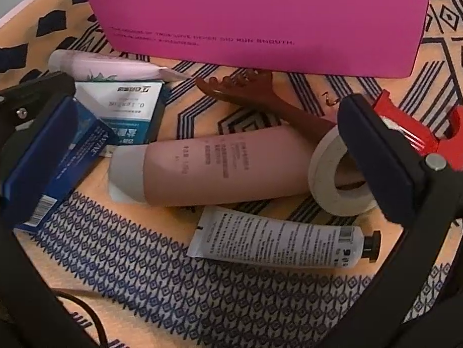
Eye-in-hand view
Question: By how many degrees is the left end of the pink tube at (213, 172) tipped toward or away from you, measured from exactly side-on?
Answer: 4° away

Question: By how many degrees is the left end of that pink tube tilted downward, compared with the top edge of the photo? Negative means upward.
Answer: 6

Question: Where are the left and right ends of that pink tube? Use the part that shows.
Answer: (108, 176) and (316, 155)

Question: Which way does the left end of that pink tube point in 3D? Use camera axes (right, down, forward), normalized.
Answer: (-0.99, 0.12, 0.00)

